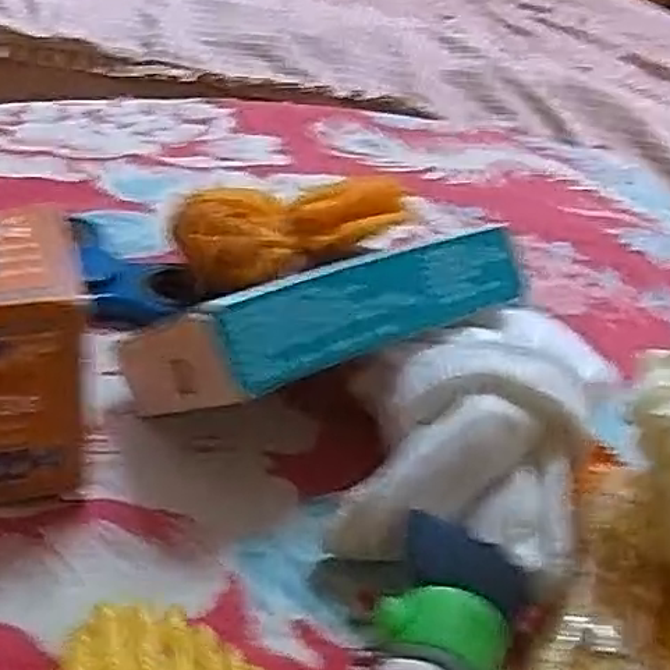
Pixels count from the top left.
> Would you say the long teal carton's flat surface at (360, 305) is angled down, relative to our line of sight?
nope
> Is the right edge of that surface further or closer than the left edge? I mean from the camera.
further
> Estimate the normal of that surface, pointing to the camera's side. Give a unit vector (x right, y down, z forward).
x=0.58, y=-0.17, z=-0.80
